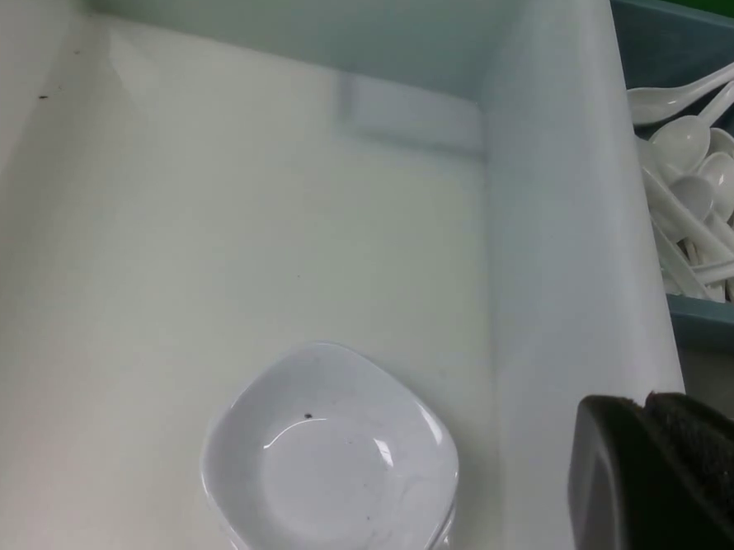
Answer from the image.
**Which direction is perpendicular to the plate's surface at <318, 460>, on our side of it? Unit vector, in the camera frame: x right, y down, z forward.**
(0.25, -0.51, -0.83)

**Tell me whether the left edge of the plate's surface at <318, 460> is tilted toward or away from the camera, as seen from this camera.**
Toward.

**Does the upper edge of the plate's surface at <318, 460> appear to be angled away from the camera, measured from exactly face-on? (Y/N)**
Y

